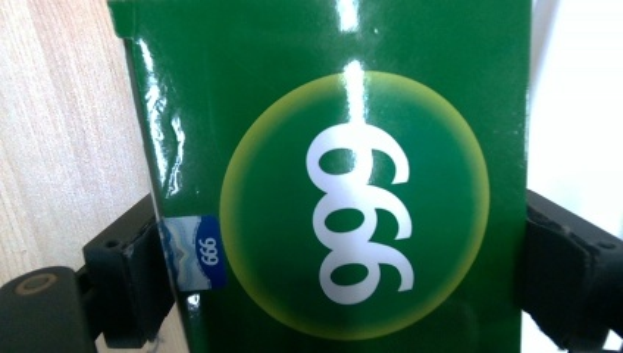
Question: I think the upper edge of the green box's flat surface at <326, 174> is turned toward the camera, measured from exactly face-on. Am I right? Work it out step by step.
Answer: Normal (right, down, forward): [0.09, 0.19, -0.98]
Result: yes

